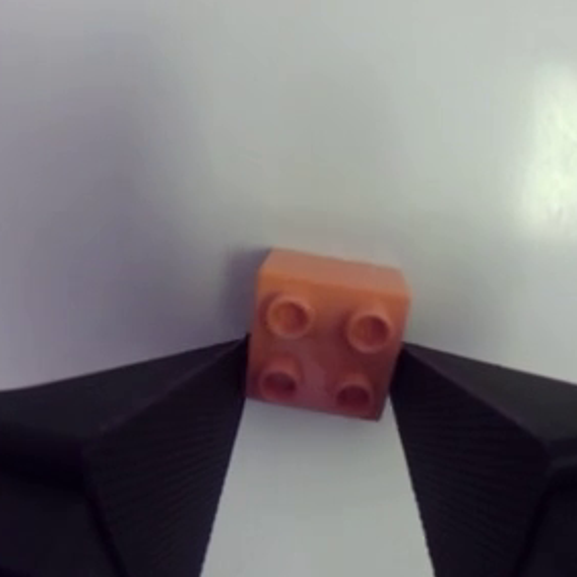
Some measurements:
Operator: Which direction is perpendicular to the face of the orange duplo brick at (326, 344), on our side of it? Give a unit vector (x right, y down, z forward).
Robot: (-0.11, 0.35, -0.93)
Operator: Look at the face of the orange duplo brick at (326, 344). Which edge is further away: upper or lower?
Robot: lower
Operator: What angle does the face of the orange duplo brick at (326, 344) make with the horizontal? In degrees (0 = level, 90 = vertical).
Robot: 1°
